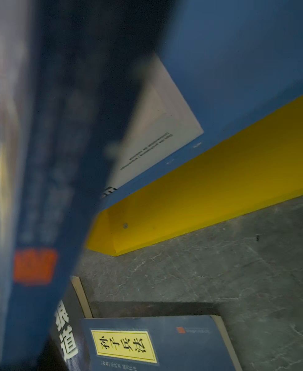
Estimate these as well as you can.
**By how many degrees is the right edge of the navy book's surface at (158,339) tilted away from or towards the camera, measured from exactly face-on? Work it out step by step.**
Normal (right, down, forward): [-0.47, -0.19, -0.86]
Result: Towards by 30 degrees

